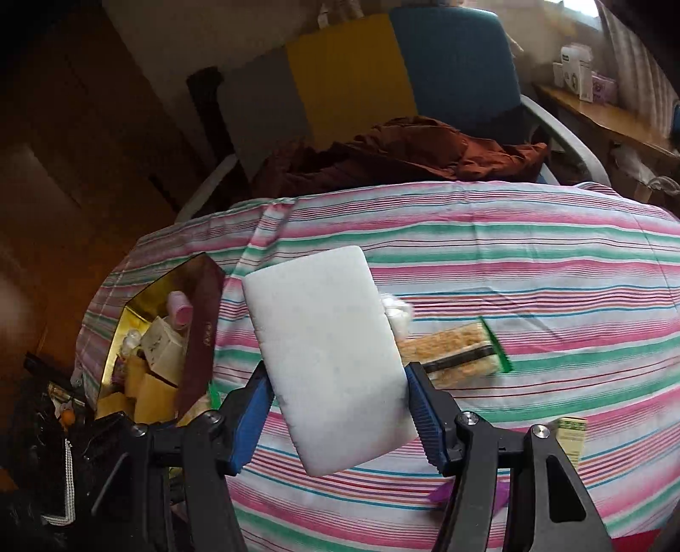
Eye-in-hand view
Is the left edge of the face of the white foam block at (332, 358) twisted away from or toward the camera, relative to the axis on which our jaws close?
toward the camera

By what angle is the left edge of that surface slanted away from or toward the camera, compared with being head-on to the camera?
toward the camera by 8°

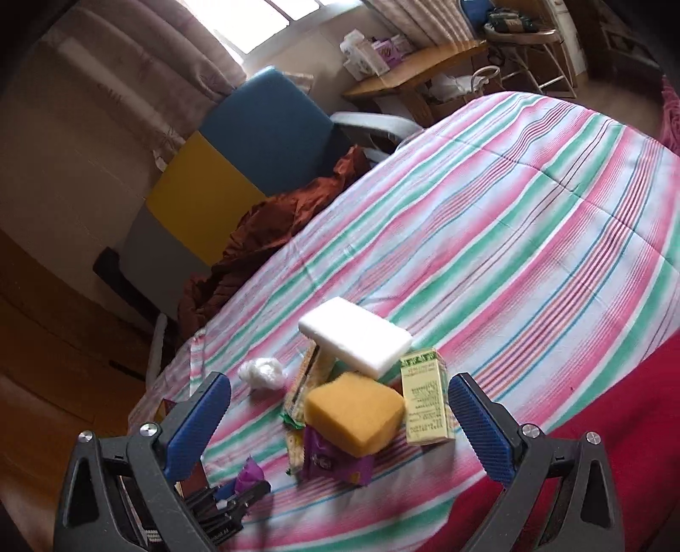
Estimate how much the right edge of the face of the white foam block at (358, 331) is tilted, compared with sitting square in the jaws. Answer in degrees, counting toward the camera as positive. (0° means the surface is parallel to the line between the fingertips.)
10

